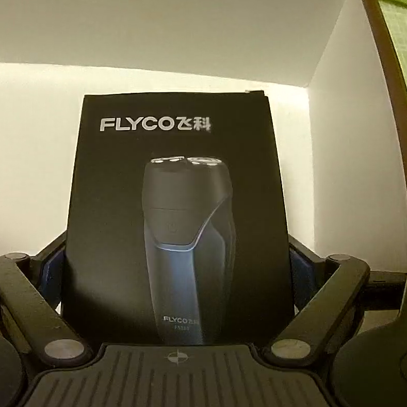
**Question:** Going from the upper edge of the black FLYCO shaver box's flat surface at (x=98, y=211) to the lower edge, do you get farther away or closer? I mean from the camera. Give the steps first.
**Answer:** Normal (right, down, forward): x=0.04, y=-0.33, z=-0.94
Result: Closer

